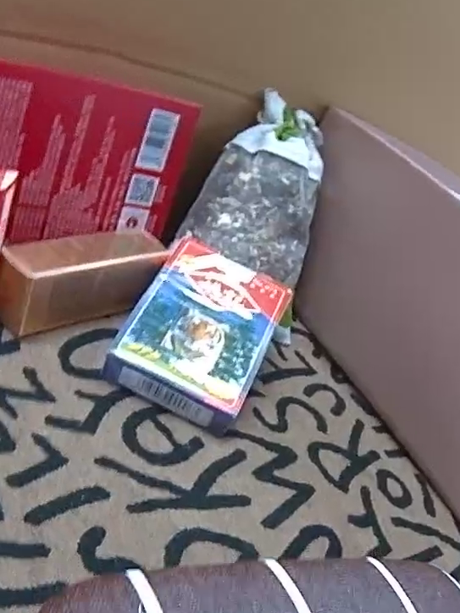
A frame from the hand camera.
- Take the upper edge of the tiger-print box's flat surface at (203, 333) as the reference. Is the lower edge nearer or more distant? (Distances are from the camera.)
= Nearer.
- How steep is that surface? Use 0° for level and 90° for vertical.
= 17°.
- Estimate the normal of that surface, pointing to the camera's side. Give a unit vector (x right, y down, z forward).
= [0.35, -0.65, -0.68]
